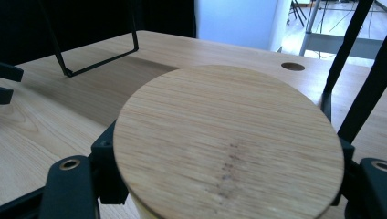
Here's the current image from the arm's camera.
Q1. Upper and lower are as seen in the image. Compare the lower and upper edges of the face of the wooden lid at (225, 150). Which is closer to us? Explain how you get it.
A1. Normal (right, down, forward): [0.02, -0.73, -0.69]
Result: the lower edge

